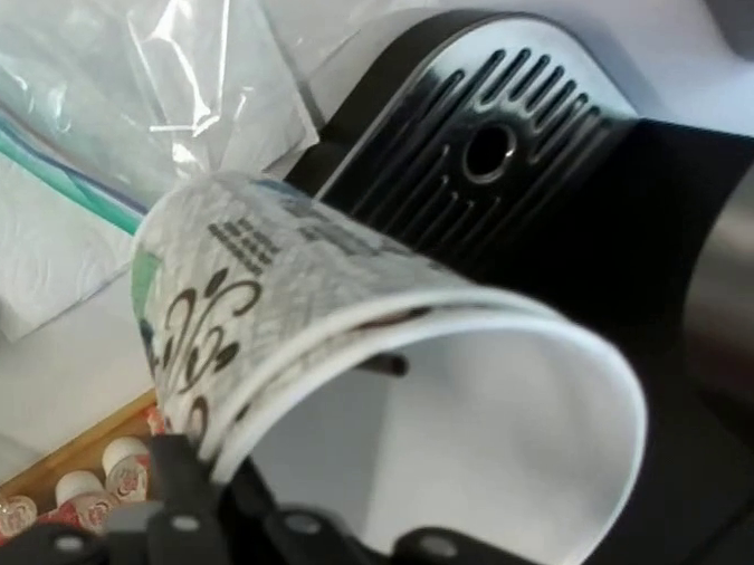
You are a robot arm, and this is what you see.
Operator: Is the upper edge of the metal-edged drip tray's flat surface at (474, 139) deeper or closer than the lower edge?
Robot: Closer
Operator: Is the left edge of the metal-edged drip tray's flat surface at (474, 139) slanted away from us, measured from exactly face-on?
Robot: No
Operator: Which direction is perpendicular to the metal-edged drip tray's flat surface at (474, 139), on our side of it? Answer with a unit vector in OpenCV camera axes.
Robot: (0.53, 0.33, -0.78)
